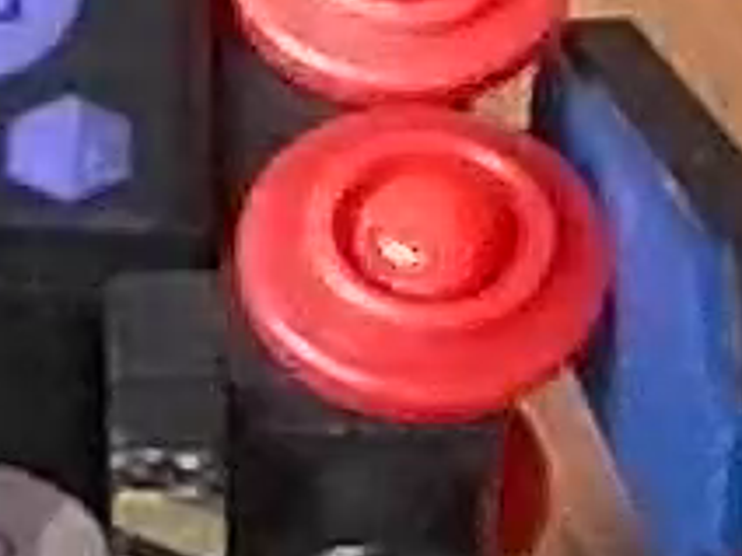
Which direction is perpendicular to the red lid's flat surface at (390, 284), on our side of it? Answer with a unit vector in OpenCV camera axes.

[0.02, -0.42, -0.91]

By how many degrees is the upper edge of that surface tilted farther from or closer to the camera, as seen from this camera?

Farther by 24 degrees

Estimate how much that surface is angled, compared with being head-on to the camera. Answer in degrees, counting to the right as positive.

2

